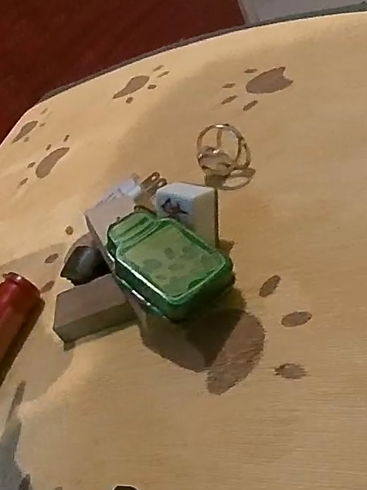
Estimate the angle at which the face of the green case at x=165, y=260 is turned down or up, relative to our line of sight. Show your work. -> Normal (right, down, forward): (-0.03, -0.68, -0.73)
Result: Up by 41°
